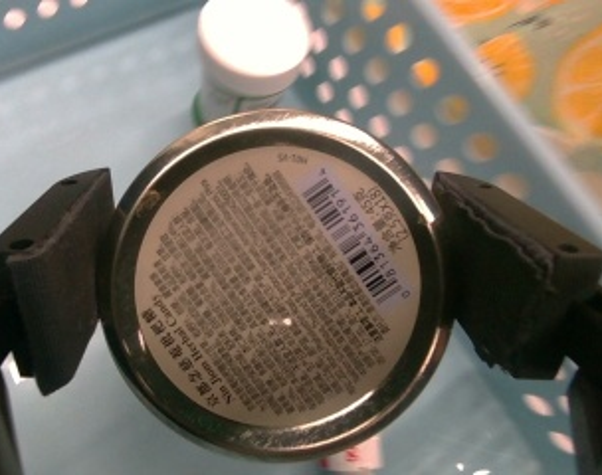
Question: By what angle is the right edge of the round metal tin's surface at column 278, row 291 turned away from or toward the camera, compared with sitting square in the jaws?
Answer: 0°.

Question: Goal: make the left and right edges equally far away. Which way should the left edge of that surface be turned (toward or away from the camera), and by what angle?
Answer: Turn it 5° away from the camera.

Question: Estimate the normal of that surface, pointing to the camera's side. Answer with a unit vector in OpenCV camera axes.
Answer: x=0.13, y=0.03, z=-0.99

